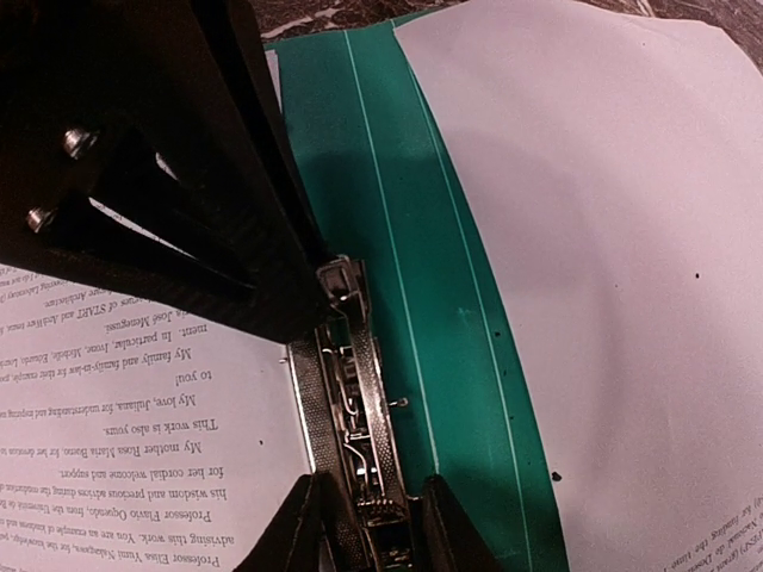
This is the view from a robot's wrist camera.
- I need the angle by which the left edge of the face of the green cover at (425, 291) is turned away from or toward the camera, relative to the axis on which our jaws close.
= 2 degrees away.
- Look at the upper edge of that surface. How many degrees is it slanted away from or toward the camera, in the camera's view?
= 18 degrees away.
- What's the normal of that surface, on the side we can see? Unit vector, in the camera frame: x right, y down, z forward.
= (-0.02, -0.31, -0.95)
